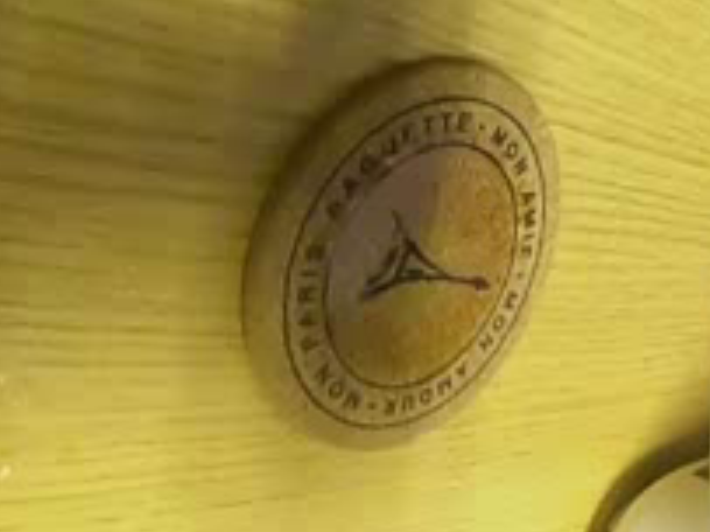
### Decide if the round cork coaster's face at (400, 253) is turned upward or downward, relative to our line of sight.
downward

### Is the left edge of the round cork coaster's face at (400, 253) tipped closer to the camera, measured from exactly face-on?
yes

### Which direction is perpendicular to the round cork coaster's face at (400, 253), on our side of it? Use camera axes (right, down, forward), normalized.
x=0.64, y=0.27, z=-0.72

